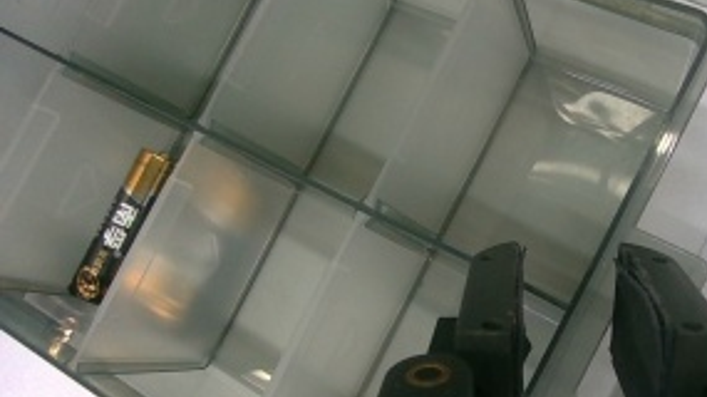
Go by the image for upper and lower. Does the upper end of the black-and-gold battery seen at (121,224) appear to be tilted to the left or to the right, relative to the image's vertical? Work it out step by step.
Ends: upper (158,152); lower (81,299)
Result: right
